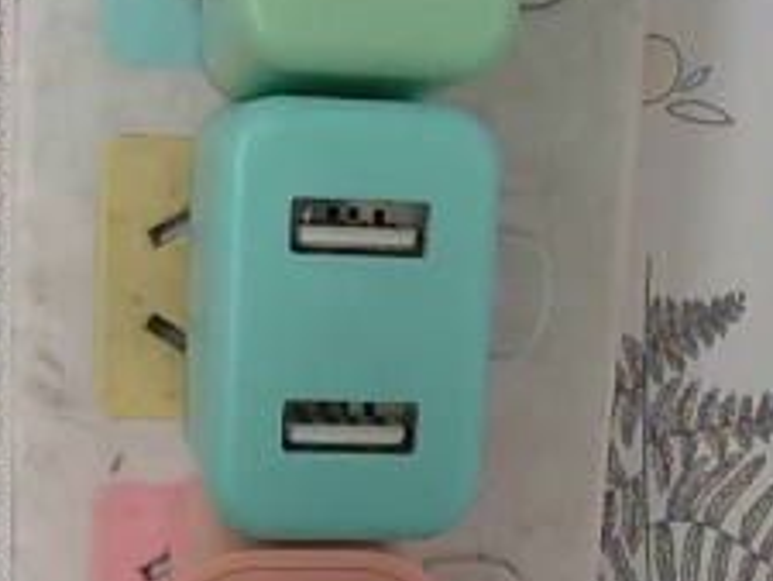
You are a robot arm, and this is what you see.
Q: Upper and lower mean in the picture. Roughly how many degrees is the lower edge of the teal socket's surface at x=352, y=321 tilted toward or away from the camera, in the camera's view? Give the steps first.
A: Normal (right, down, forward): x=0.17, y=0.09, z=-0.98
Result: 6 degrees away.
